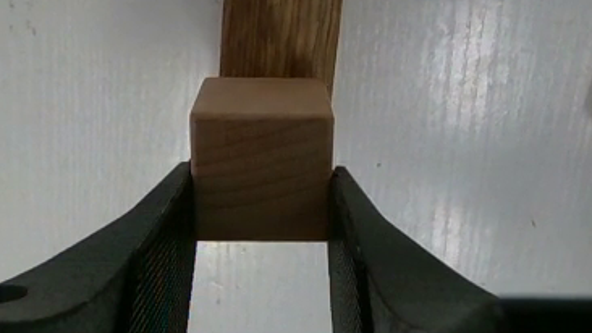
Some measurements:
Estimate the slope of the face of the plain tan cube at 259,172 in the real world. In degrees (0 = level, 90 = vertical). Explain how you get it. Normal (right, down, forward): (0.01, 0.40, -0.92)
Up: (0.00, 0.38, -0.92)
Result: 1 degree
